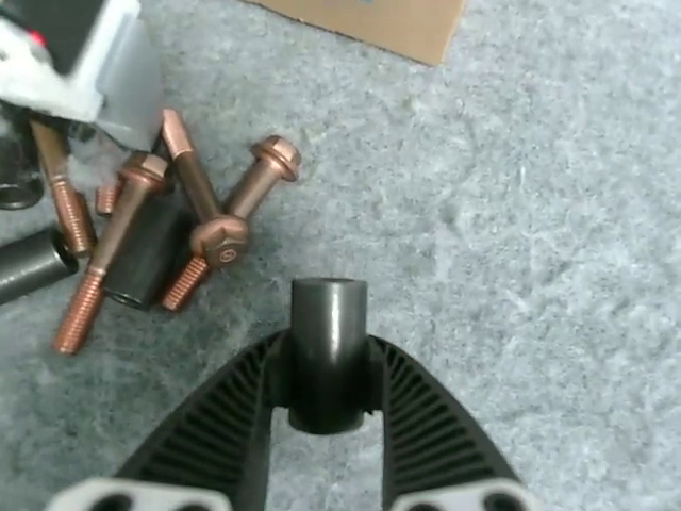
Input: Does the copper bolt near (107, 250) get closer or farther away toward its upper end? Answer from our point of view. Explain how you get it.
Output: Ends: upper (150, 154); lower (61, 353)
Axis, lower to upper (right, down, forward): [0.28, -0.92, 0.27]
Result: farther away
